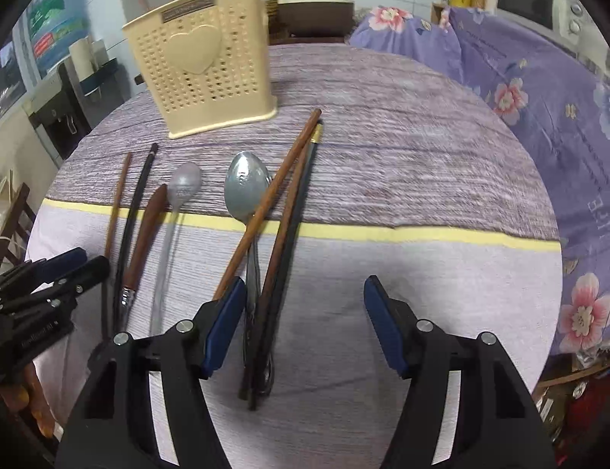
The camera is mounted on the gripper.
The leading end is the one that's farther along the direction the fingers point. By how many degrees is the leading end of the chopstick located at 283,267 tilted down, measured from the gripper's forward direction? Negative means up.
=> -40
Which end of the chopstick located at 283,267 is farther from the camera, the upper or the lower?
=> upper
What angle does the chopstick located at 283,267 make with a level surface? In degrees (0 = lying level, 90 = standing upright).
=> 1 deg
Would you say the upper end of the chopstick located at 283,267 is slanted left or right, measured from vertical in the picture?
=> right
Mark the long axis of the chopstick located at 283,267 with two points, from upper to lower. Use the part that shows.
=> 319,124 and 251,409
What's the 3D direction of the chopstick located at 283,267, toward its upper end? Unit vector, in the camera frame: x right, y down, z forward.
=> [0.17, -0.84, 0.51]
